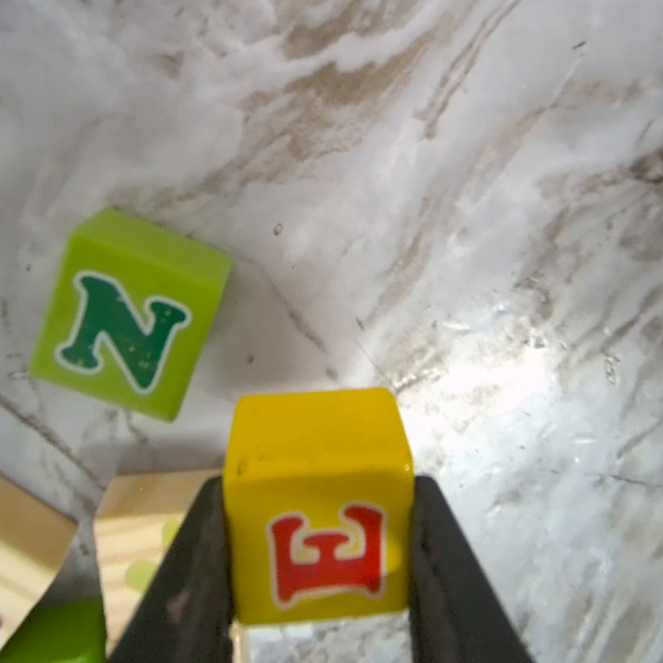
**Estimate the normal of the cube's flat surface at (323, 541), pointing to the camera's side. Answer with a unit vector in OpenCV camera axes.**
[0.09, 0.39, -0.92]

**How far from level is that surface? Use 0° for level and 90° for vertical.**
2°

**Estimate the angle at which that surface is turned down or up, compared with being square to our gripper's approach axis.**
17° up

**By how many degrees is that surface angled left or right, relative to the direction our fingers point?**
5° right

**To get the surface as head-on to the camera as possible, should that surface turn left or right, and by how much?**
turn it 6° left

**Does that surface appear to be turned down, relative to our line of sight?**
yep

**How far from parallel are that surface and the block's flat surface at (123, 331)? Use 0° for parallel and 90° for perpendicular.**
2°

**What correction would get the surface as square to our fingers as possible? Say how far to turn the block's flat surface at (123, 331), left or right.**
turn it 5° left

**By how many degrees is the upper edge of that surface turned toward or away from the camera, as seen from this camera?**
25° toward

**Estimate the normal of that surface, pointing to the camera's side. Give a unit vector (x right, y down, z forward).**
[0.08, 0.42, -0.90]

